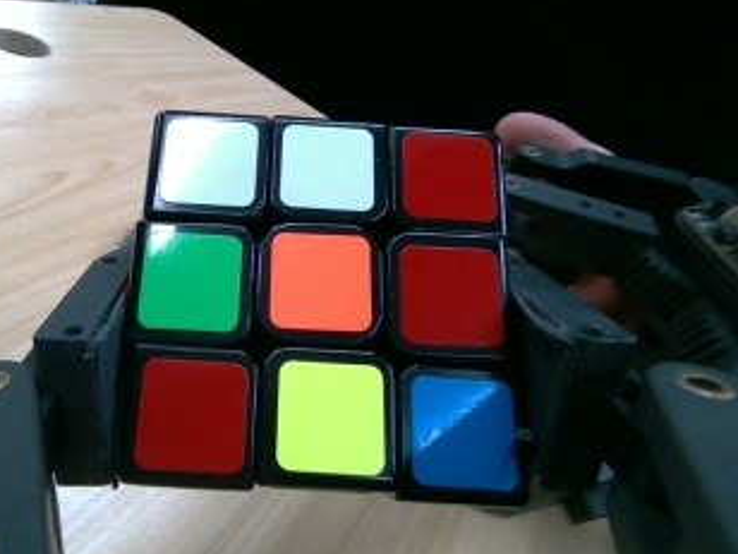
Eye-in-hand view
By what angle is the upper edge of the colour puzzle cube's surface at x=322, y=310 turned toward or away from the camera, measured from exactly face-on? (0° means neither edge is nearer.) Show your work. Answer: Normal (right, down, forward): x=0.14, y=-0.31, z=-0.94
Result: Away by 15 degrees.
